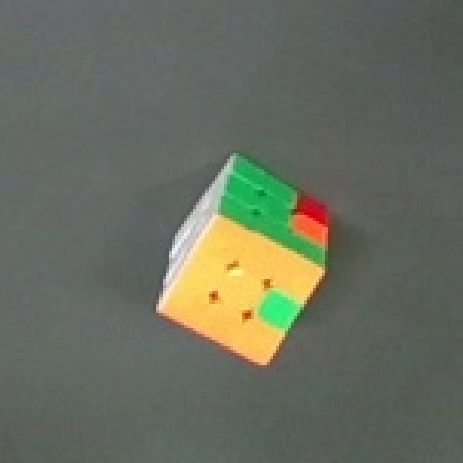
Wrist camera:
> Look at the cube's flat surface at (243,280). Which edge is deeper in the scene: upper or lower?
The lower edge
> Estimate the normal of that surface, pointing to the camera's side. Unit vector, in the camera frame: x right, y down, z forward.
(0.01, 0.45, -0.89)
